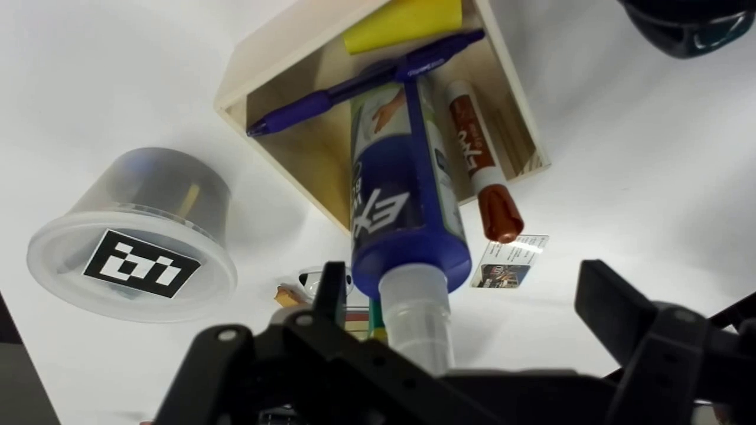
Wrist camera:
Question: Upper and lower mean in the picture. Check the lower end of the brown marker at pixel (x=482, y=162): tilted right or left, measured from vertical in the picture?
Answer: Right.

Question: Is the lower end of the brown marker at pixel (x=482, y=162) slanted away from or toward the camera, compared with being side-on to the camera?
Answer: Toward.

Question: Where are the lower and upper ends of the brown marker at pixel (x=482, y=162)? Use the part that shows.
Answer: (x=508, y=242) and (x=455, y=81)

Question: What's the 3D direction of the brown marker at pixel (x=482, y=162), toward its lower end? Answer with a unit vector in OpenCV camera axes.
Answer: [0.07, 0.76, -0.65]

